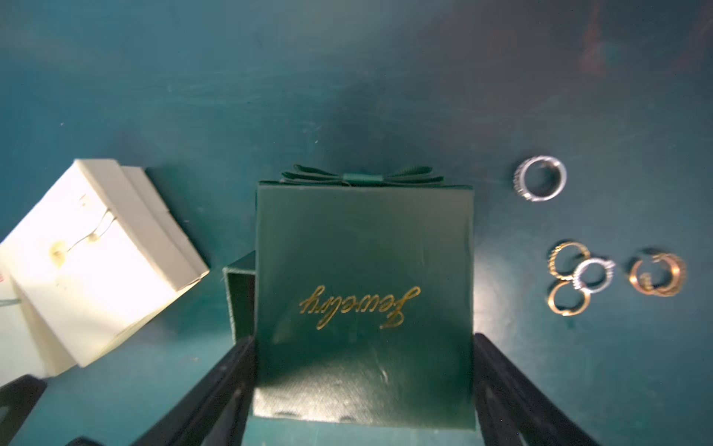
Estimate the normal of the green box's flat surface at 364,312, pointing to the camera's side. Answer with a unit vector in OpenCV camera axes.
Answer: [-0.03, 0.04, -1.00]
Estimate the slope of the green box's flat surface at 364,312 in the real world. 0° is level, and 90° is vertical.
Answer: 9°
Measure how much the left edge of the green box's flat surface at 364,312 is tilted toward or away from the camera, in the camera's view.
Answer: 0°
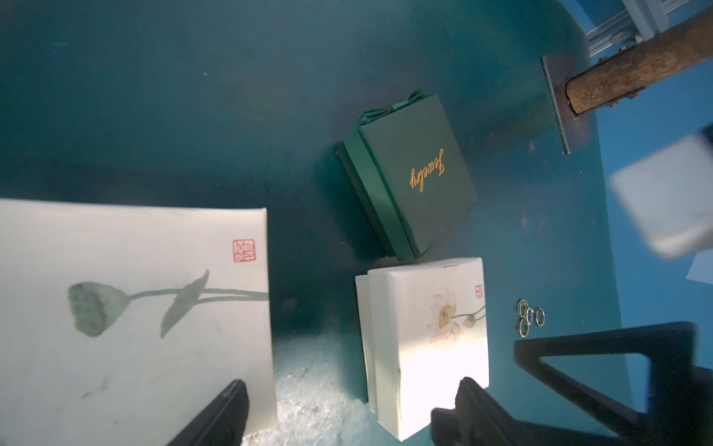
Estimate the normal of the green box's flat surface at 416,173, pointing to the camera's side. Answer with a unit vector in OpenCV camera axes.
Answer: [0.52, -0.12, -0.84]
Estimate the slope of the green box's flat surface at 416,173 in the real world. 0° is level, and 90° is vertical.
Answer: 1°
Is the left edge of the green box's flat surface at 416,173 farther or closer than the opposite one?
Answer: closer
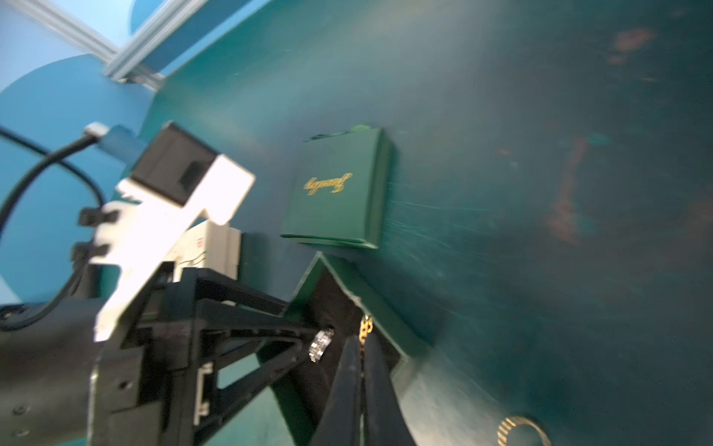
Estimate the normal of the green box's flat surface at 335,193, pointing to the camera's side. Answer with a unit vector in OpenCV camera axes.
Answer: [-0.50, -0.29, -0.82]
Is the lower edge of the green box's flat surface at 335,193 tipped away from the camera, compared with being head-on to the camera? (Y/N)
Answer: N
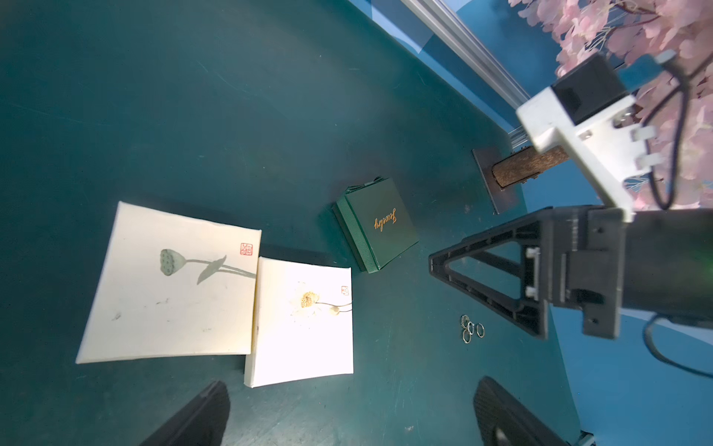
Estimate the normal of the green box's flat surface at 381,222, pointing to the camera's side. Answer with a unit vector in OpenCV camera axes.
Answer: [0.57, -0.28, -0.78]
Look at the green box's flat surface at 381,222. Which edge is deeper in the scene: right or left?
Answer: the right edge
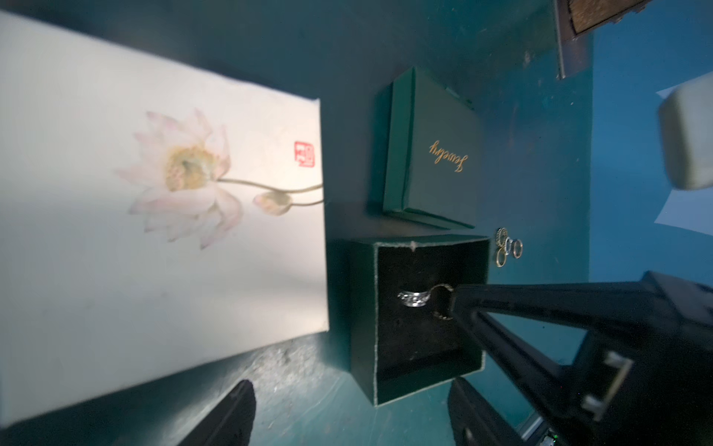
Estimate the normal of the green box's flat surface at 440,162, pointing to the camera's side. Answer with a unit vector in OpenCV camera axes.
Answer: [0.59, 0.01, -0.81]
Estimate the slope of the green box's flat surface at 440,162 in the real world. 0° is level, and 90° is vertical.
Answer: 1°
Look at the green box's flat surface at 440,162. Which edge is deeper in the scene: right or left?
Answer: the right edge
